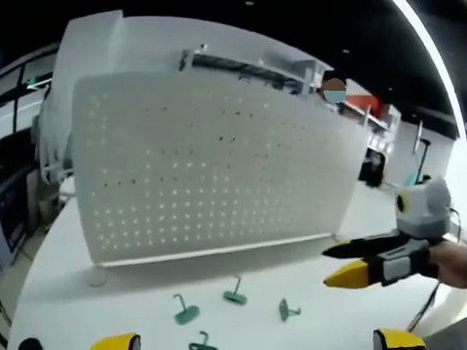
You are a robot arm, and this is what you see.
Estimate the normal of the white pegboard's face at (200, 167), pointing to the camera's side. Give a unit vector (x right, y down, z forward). (0.37, 0.29, -0.88)
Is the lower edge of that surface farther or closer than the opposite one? farther
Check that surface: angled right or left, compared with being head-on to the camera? right
